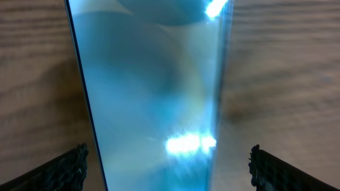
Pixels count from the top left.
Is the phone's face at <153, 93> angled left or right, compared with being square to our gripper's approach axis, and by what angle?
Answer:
Right by 1°.
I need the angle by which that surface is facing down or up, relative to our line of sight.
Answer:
Down by 19°.
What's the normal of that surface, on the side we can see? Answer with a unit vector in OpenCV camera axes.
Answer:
[0.01, 0.34, -0.94]
